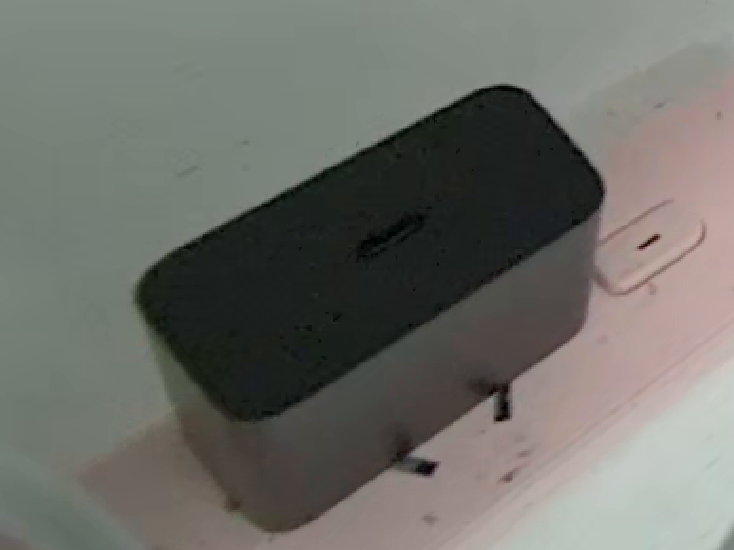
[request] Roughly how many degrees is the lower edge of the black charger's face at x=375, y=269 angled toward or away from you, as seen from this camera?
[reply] toward me by 22 degrees
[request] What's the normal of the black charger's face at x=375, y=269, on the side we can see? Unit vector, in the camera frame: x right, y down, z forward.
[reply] [-0.07, -0.37, -0.93]
